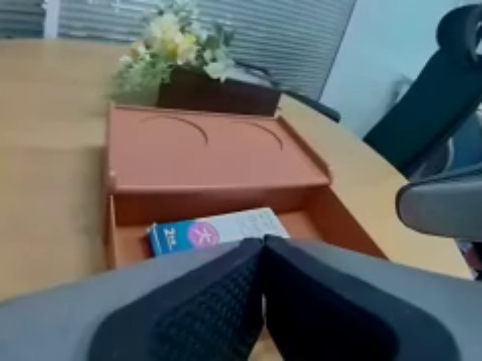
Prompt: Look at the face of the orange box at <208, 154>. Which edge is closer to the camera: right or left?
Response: left

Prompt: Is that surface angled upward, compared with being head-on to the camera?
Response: yes

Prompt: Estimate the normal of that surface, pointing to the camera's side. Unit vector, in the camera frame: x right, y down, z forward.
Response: x=0.28, y=-0.74, z=-0.61

